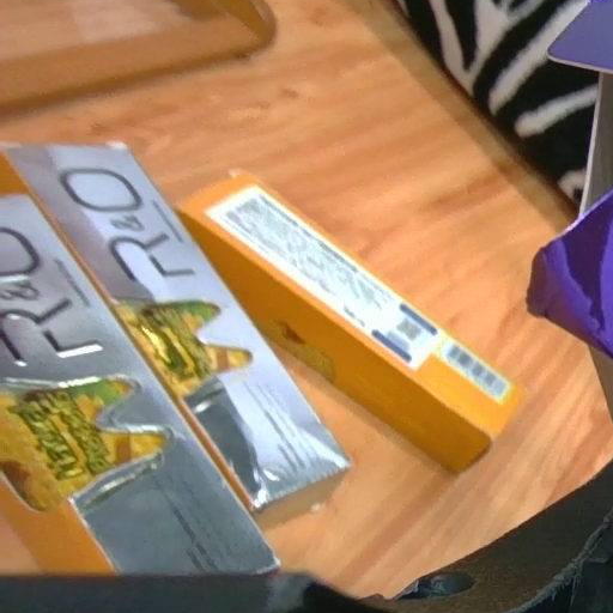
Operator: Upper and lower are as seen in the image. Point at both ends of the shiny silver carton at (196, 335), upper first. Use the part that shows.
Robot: (51, 135) and (317, 503)
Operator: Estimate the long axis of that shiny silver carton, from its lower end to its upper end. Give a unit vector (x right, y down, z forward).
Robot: [-0.49, -0.78, 0.38]
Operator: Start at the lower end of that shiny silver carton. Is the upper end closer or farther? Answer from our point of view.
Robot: farther
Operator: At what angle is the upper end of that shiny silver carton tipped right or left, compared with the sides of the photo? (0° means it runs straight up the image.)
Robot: 36 deg left
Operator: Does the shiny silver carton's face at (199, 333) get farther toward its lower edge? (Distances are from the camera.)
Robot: no
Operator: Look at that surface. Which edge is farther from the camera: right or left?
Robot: right
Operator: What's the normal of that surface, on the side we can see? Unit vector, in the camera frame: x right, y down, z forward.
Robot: [0.36, -0.58, -0.73]
